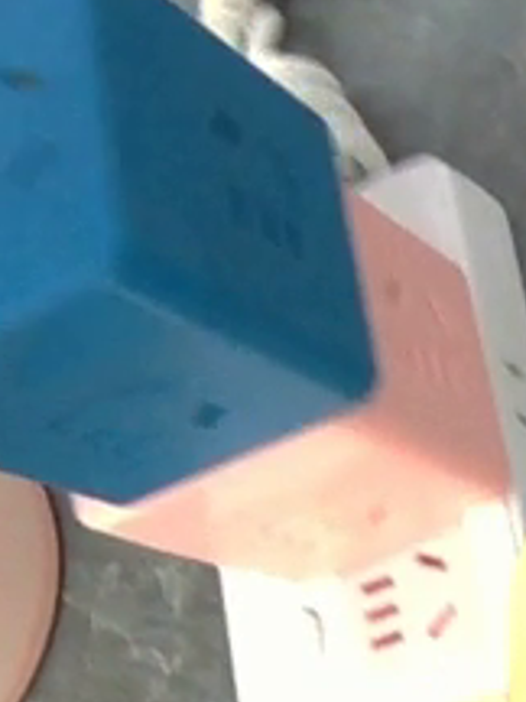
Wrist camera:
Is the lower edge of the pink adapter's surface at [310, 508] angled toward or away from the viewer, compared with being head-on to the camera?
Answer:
Away
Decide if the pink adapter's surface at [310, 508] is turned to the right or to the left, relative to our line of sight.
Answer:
Right
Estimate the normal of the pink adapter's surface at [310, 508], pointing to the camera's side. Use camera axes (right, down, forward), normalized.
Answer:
[0.13, 0.86, -0.50]
